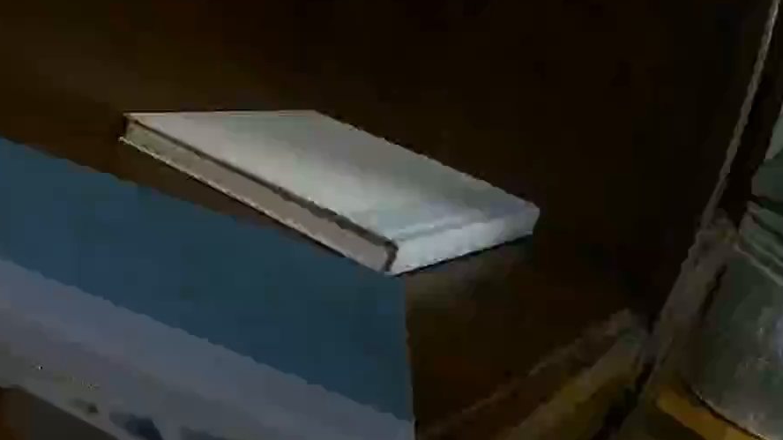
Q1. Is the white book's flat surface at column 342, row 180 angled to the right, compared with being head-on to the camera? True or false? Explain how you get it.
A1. Normal (right, down, forward): x=0.35, y=-0.90, z=-0.26
Result: true

